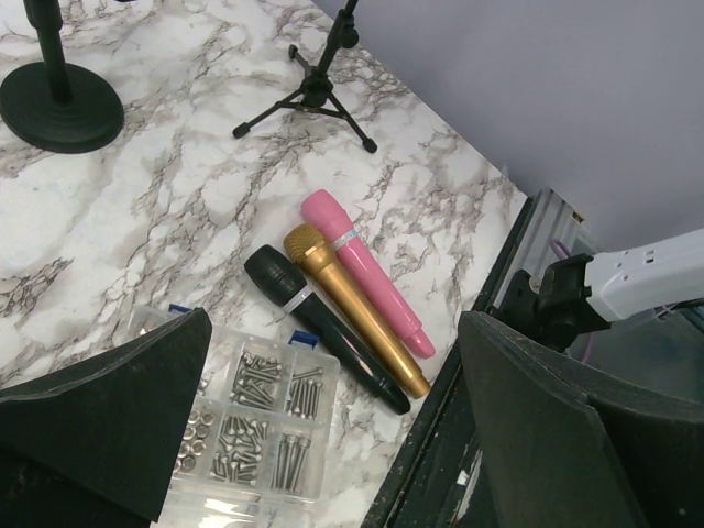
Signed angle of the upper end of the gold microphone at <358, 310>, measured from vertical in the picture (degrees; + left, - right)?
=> 39
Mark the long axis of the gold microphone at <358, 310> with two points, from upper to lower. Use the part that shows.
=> <293, 229> and <426, 393>
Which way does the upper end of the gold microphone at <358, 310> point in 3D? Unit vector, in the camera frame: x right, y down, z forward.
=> (-0.63, -0.78, -0.04)
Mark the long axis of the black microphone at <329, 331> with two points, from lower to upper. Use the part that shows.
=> <408, 411> and <253, 253>
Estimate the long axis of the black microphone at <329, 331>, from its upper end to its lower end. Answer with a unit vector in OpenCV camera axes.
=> (0.68, 0.72, 0.10)
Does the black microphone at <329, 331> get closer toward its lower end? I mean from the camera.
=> Nope
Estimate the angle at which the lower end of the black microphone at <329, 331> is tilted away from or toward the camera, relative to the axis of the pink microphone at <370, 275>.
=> 5° away
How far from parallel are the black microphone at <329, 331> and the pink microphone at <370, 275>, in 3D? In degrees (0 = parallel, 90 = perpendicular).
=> 10°
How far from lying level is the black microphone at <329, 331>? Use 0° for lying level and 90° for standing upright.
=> 5°
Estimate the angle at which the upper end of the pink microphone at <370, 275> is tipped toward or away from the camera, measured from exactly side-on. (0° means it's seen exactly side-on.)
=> 3° toward
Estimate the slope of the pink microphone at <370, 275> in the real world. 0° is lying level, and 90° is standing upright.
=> 5°
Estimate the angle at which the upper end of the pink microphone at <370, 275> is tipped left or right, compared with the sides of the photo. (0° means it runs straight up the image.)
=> 35° left
